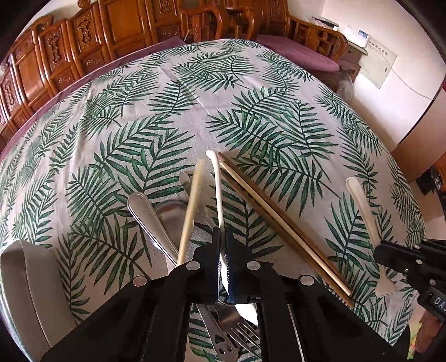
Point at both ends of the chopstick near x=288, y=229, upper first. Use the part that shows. x=214, y=157 and x=355, y=303
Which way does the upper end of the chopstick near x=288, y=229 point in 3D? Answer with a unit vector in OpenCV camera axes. (-0.66, -0.67, 0.34)
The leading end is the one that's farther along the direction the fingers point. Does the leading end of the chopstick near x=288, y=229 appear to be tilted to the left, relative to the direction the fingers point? Yes.
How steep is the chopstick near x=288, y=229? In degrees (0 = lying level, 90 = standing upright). 0 degrees.
